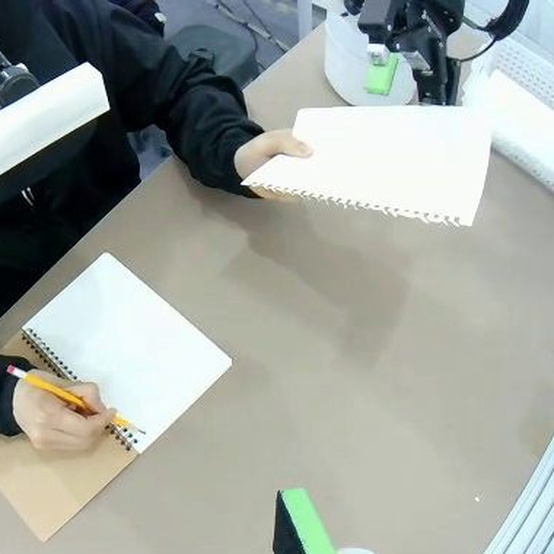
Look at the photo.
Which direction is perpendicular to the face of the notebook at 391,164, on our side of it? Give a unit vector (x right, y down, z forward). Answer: (-0.39, -0.60, -0.69)
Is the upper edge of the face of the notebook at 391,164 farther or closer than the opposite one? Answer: Farther
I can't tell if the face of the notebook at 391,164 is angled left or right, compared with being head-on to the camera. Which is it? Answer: Left
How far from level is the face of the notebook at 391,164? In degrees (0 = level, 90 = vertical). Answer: 30 deg
